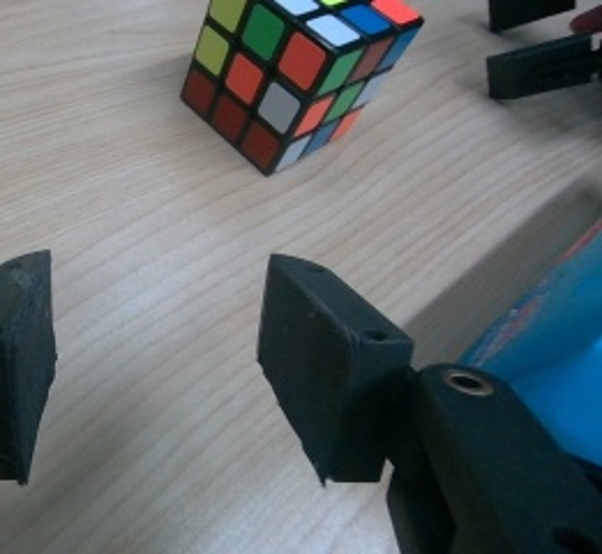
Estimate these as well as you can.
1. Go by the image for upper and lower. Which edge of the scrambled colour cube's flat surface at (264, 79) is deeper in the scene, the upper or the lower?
lower
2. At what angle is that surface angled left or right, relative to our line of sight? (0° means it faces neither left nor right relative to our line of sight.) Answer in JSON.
{"direction": "left", "degrees": 38}
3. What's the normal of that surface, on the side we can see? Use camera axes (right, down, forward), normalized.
(-0.57, 0.44, -0.69)
